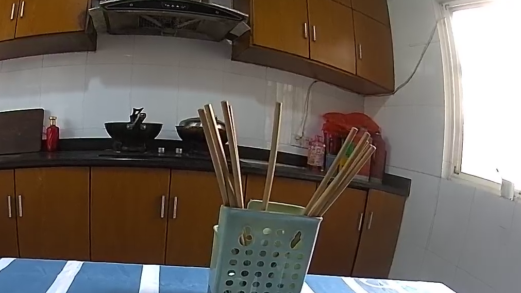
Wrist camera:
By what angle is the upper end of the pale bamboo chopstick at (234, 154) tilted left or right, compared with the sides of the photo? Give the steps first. Ends: upper (225, 100); lower (240, 208)
Result: 8 degrees left
